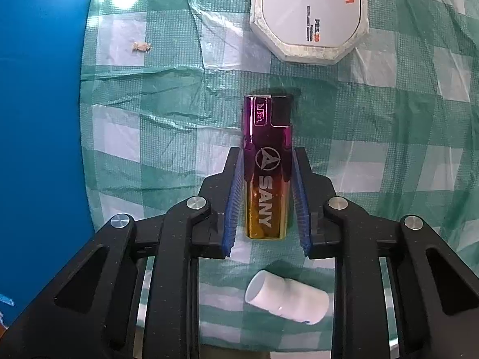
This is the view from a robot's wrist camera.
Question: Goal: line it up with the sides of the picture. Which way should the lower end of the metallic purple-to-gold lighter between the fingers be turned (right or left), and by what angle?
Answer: 0 degrees.

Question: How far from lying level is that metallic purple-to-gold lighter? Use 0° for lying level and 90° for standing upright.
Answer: 0 degrees.

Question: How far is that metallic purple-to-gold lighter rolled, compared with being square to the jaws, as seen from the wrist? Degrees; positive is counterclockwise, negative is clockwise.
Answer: 1

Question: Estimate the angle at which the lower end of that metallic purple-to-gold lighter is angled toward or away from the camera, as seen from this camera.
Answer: Away by 24 degrees.

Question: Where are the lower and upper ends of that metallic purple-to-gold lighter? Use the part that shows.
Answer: (268, 239) and (267, 95)

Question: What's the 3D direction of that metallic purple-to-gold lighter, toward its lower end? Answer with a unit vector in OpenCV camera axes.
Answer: (0.03, 0.91, 0.42)

